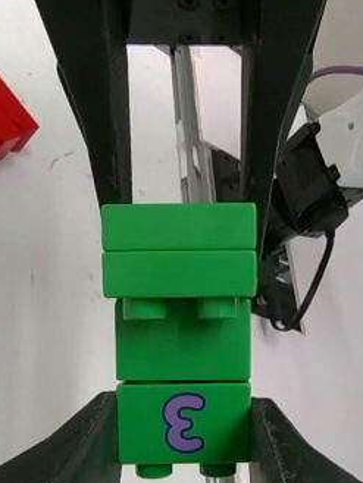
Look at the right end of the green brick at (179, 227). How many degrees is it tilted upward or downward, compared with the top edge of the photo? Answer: upward by 1°
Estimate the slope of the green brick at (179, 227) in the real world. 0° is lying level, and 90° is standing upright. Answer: 42°
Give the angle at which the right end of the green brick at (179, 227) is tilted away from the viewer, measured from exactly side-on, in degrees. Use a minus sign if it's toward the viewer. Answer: -2
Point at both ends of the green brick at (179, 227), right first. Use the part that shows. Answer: (256, 225) and (102, 228)
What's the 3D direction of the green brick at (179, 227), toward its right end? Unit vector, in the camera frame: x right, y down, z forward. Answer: [1.00, -0.02, -0.04]
